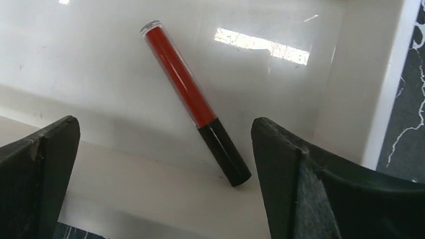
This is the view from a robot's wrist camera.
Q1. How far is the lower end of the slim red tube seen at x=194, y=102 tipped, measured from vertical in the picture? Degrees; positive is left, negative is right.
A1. -31

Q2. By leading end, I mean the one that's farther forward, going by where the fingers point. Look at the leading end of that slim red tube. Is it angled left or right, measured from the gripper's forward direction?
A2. Left.

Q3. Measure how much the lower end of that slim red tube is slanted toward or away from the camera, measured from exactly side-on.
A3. Away from the camera by 6 degrees.

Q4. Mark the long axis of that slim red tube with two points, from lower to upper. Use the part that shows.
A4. x=243, y=183 and x=147, y=23

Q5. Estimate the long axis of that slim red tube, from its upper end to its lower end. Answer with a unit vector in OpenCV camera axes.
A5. (0.51, 0.85, 0.16)

